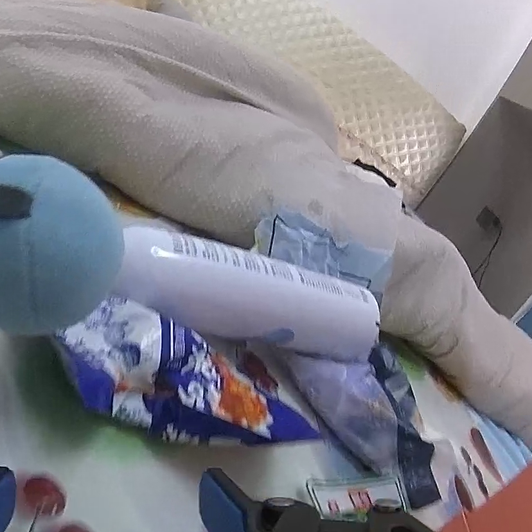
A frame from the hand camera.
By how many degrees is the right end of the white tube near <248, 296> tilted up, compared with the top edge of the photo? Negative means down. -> -15
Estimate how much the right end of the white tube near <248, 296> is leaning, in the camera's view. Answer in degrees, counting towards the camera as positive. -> -38
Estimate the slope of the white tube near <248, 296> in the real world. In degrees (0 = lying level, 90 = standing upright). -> 5 degrees
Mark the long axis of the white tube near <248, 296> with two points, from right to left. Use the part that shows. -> <378, 334> and <116, 262>
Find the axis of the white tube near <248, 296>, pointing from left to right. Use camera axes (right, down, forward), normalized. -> (0.78, 0.24, 0.58)
